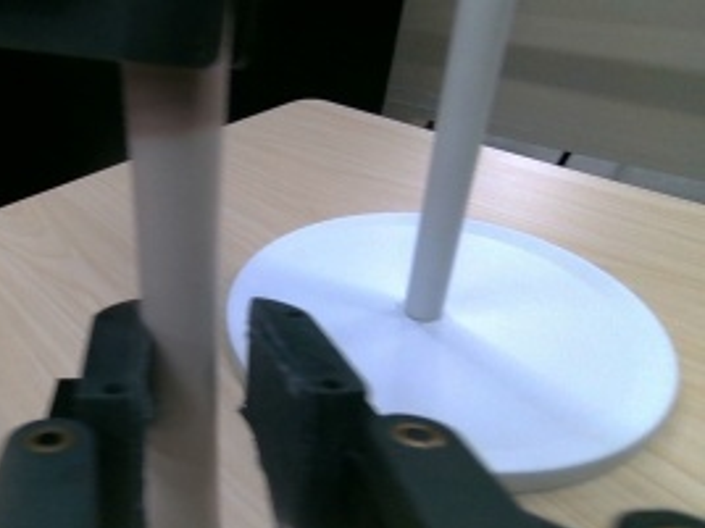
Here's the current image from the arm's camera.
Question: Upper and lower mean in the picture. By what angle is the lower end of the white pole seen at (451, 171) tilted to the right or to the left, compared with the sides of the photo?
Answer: left by 11°

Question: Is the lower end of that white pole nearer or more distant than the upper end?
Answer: more distant

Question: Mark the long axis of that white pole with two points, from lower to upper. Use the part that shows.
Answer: (421, 320) and (486, 0)

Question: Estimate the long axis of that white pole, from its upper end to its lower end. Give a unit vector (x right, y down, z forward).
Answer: (-0.07, 0.82, 0.56)

